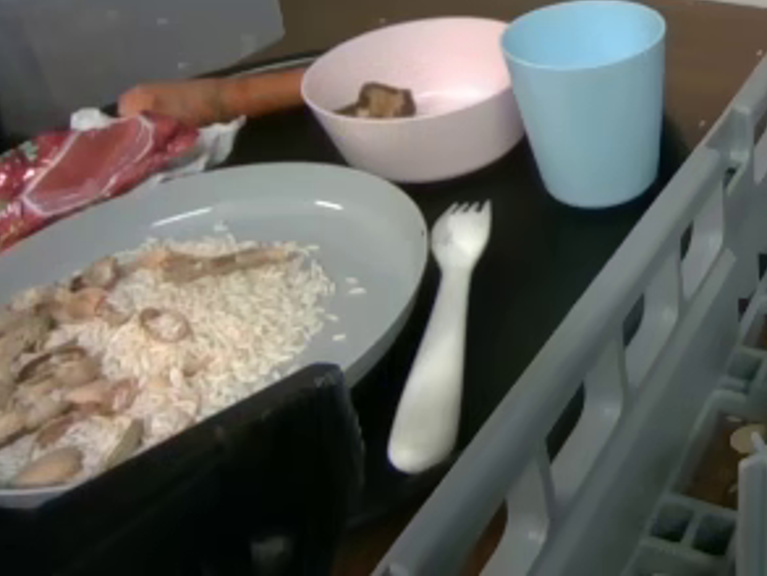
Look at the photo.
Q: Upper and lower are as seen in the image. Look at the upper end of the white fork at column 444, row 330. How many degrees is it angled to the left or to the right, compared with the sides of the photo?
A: to the right by 10 degrees
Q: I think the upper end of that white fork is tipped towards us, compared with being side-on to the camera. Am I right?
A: no
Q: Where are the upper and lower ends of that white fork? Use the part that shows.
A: column 467, row 199 and column 420, row 473
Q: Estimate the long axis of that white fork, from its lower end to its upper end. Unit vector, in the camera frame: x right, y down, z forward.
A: (0.15, -0.66, 0.74)
